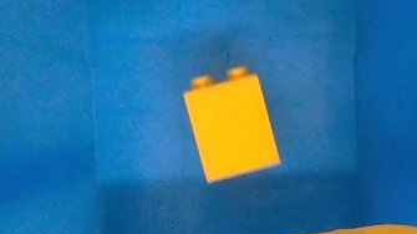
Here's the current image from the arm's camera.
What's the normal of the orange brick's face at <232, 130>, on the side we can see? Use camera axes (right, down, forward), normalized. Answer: (-0.15, -0.02, -0.99)
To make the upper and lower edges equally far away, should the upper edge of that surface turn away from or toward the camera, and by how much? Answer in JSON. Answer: {"turn": "none", "degrees": 0}
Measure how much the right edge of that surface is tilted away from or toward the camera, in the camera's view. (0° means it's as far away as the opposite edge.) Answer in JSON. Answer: {"direction": "toward", "degrees": 6}
